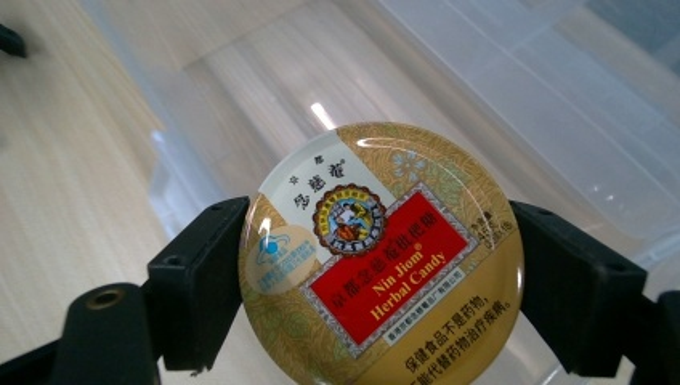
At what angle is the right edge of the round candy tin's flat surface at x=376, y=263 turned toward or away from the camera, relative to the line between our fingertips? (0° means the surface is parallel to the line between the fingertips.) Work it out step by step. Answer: Normal (right, down, forward): (-0.02, -0.22, -0.98)
Line between the fingertips: (1.00, 0.01, 0.01)
Result: 2 degrees toward
